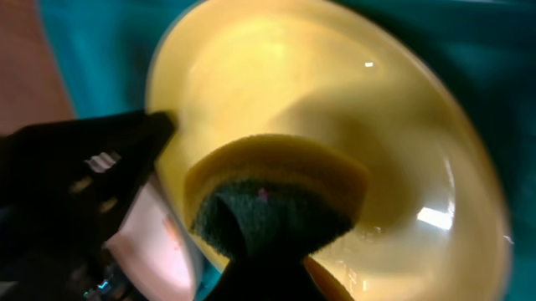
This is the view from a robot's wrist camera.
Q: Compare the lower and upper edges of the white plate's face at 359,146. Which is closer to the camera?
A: The upper edge.
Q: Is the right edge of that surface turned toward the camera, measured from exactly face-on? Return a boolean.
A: True
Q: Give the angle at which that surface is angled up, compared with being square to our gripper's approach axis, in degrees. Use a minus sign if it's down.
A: -4
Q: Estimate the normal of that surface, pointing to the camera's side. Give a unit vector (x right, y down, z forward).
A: [-0.61, 0.38, -0.70]
